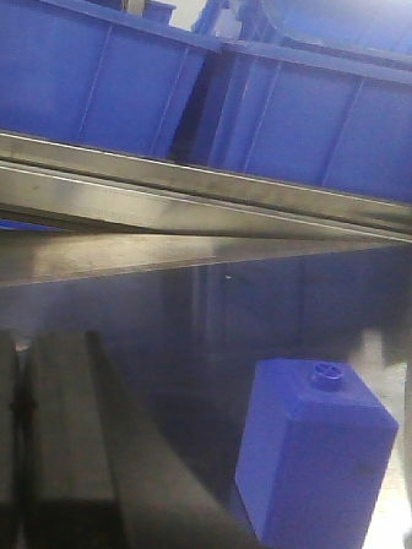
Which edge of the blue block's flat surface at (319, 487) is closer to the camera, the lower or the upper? Upper
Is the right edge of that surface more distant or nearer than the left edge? More distant
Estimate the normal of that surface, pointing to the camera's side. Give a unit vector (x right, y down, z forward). (0.20, 0.39, -0.90)
